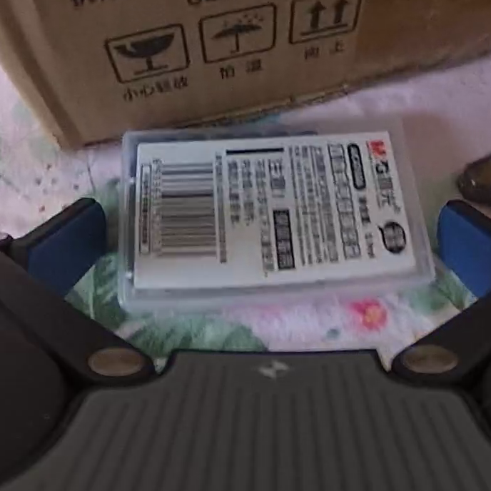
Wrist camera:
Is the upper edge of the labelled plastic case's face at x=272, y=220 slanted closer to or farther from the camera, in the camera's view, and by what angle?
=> 18 degrees farther from the camera
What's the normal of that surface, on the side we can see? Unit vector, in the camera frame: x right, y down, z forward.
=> [-0.01, -0.26, -0.96]
